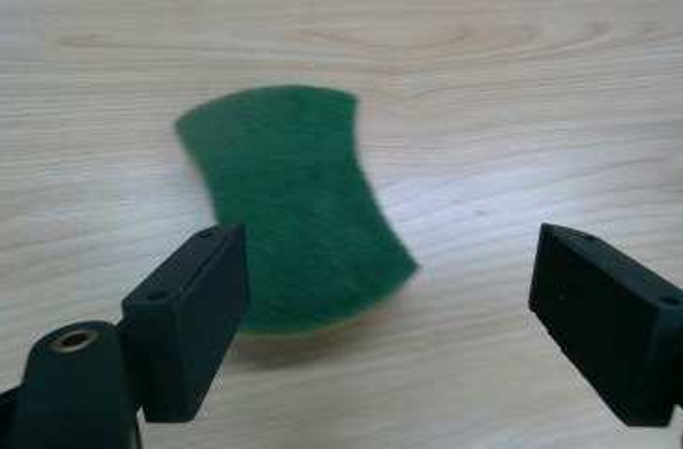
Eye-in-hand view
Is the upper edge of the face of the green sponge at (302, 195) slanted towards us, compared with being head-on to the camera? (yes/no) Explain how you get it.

Normal (right, down, forward): (0.13, -0.36, -0.92)
Result: no

